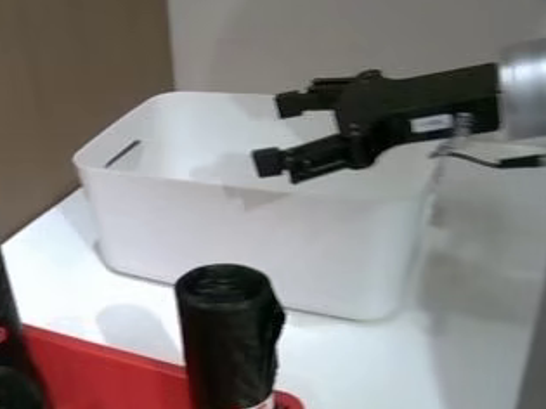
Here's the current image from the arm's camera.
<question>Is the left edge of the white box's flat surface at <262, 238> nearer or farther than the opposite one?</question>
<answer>farther</answer>
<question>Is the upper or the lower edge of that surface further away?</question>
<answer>the lower edge</answer>
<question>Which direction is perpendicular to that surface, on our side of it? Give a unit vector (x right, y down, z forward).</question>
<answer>x=-0.32, y=0.53, z=-0.78</answer>
